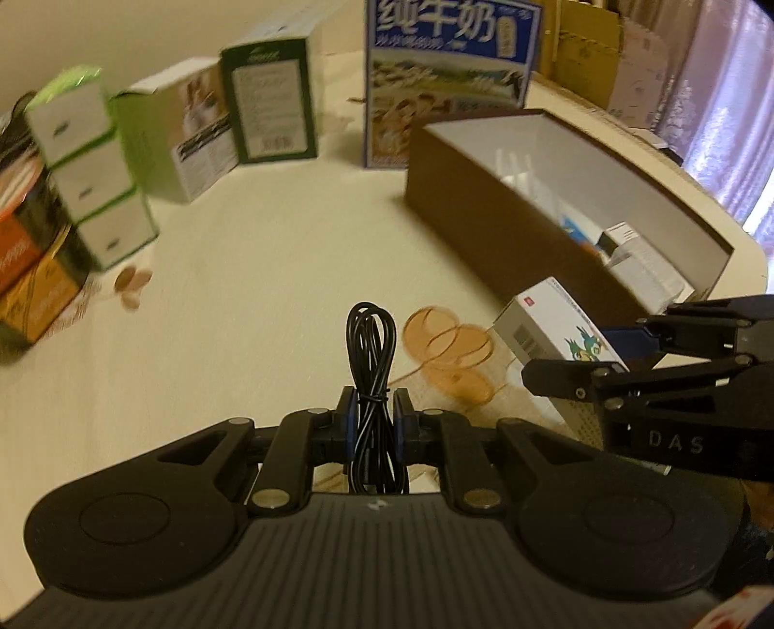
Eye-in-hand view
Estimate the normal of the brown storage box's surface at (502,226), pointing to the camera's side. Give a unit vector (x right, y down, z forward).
x=-0.87, y=0.38, z=-0.31
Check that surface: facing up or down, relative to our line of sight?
Down.
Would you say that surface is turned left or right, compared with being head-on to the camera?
Left.
